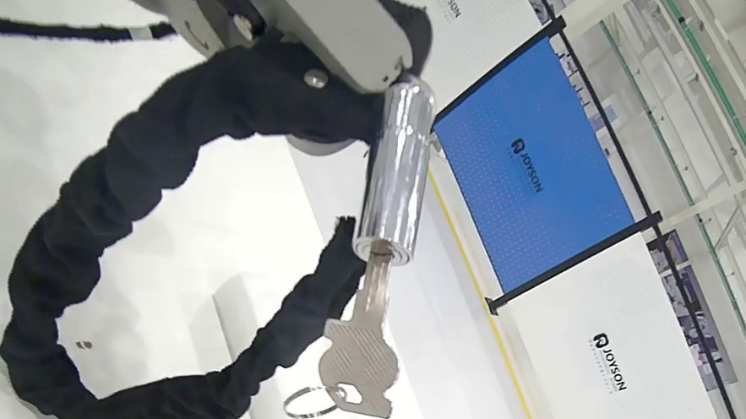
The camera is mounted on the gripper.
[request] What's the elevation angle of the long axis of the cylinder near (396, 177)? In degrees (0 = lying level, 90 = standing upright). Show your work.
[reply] Ends: upper (412, 76); lower (383, 263)
Axis, lower to upper (right, down, forward): x=0.18, y=-0.90, z=0.41
Up: x=0.73, y=-0.54, z=-0.41
Result: 27°.
